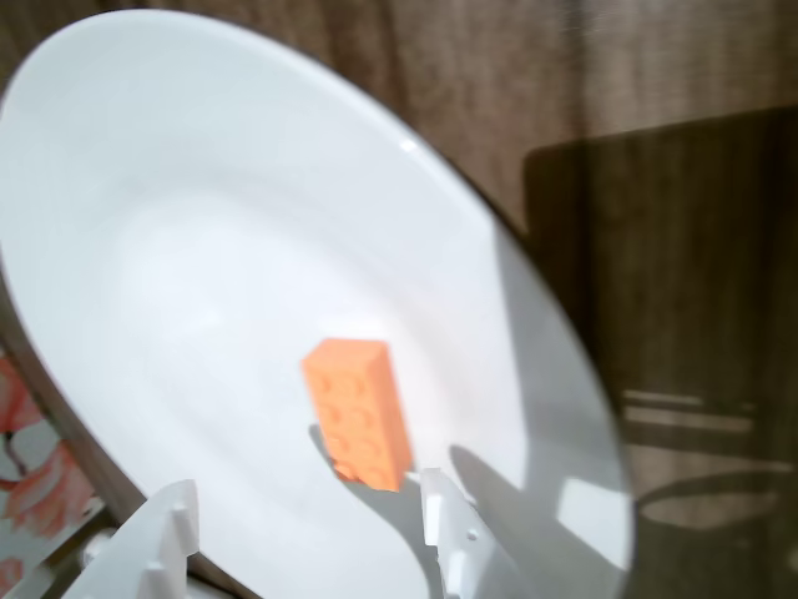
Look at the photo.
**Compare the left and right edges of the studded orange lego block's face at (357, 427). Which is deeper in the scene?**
left

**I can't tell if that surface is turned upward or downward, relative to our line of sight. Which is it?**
down

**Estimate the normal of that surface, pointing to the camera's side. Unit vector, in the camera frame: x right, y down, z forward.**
[-0.39, 0.39, -0.83]

